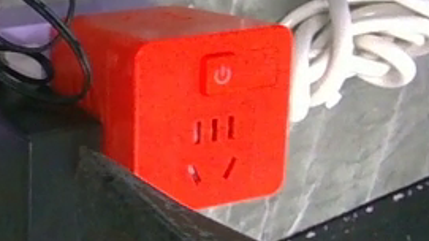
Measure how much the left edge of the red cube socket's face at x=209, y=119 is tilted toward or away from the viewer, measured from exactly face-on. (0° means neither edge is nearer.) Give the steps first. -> Normal (right, down, forward): [0.61, 0.25, -0.75]
Result: 39° toward.
